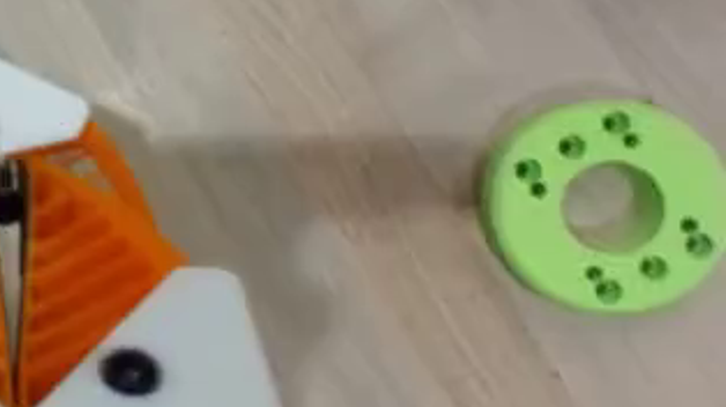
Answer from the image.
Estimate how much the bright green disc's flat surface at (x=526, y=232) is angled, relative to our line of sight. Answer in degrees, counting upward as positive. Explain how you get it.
Normal (right, down, forward): (0.19, 0.06, -0.98)
Result: -5
